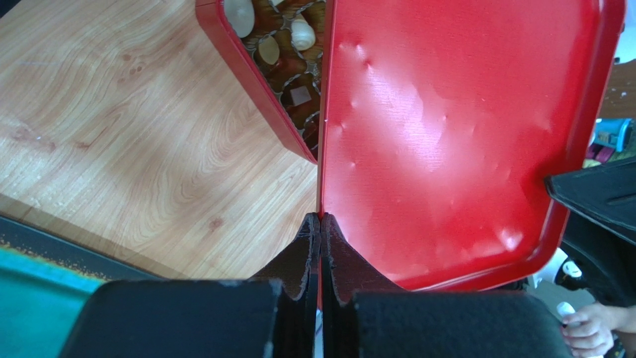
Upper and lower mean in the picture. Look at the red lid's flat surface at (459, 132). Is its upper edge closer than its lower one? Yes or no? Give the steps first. Normal (right, down, forward): x=0.35, y=0.26, z=-0.90
Result: yes
